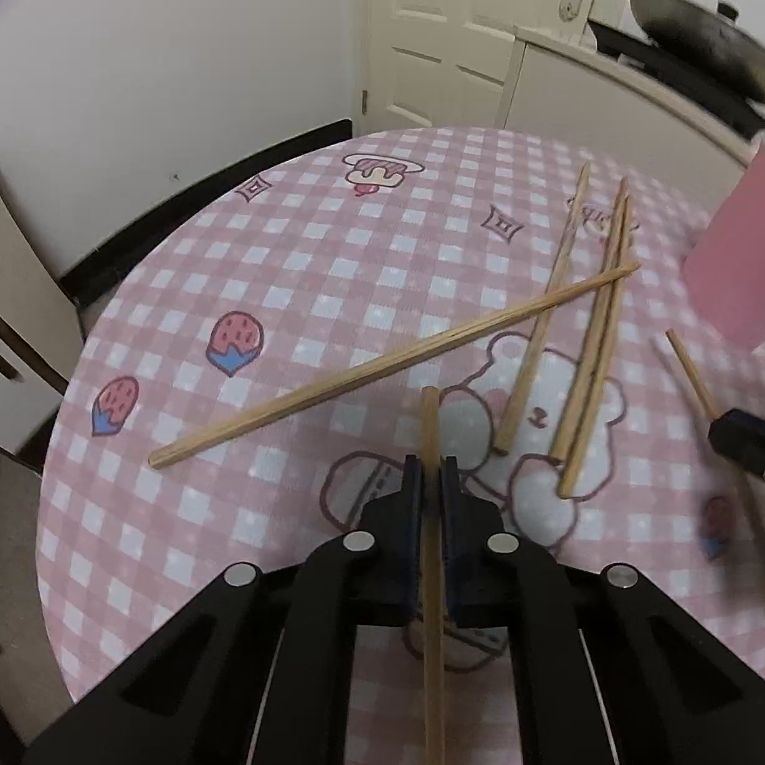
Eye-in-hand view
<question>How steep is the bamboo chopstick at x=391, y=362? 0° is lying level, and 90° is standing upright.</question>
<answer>0 degrees</answer>
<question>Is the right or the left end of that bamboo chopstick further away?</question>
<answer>The right end</answer>
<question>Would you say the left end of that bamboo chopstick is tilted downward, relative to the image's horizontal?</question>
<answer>Yes</answer>
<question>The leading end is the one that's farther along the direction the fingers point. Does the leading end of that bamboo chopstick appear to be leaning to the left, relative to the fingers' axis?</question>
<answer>No</answer>
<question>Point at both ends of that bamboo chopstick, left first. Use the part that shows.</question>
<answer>x=149, y=463 and x=639, y=267</answer>
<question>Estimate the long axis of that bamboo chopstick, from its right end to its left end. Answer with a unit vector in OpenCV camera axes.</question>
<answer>x=-0.91, y=0.37, z=-0.19</answer>
